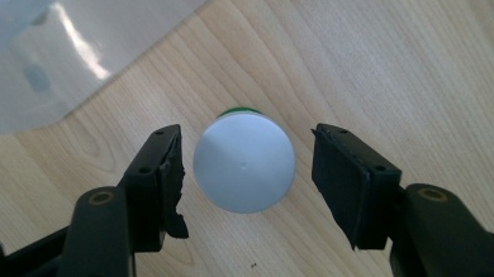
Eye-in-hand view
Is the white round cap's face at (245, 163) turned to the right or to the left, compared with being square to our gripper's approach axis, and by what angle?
2 degrees to the left

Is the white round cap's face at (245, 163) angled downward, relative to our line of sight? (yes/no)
yes

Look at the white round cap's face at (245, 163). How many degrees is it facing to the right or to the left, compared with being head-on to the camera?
3 degrees to the right

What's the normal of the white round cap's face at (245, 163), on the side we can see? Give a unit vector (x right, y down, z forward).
(0.05, 0.16, -0.99)

